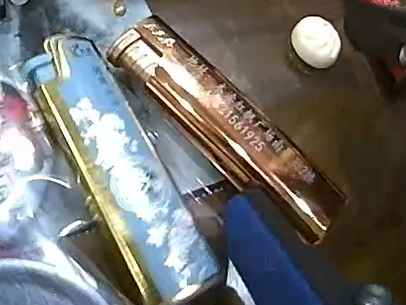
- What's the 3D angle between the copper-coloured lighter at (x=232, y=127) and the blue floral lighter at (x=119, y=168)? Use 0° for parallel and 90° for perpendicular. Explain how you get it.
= Ends: right (x=334, y=225); left (x=124, y=32)
Axis, left to right (right, down, forward): (0.73, 0.68, -0.06)
Other ends: upper (x=47, y=38); lower (x=189, y=298)
Other axis, lower to upper: (-0.53, -0.83, 0.21)
Result: 17°
